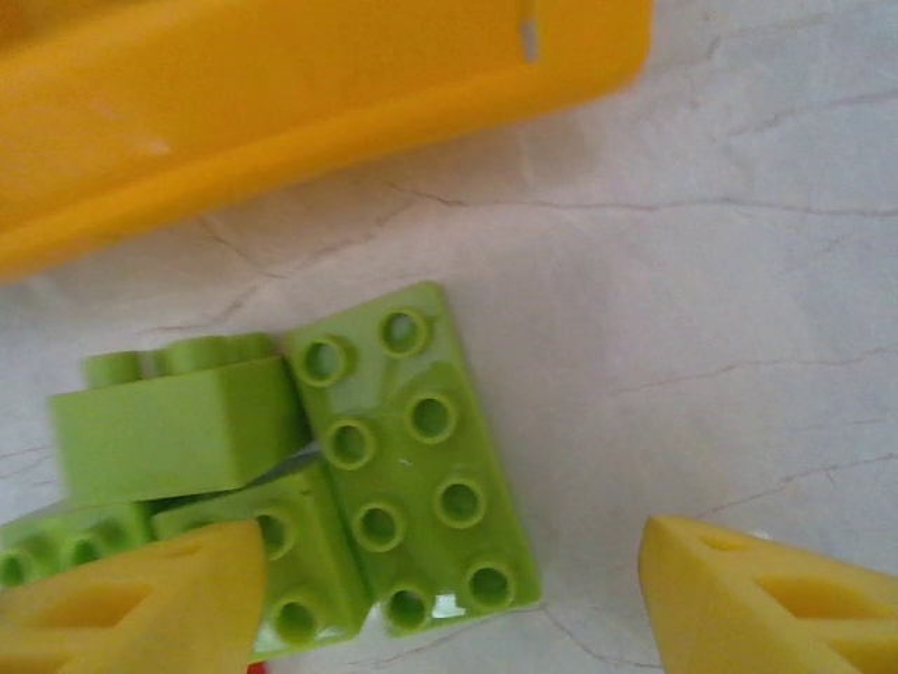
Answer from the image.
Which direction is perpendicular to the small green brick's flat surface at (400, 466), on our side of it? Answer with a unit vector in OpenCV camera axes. x=-0.10, y=-0.01, z=-0.99
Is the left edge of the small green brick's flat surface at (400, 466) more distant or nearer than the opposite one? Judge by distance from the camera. More distant.
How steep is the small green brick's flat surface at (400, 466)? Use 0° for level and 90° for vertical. 4°.
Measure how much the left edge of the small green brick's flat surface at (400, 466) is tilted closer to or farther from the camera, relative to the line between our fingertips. 6° farther.
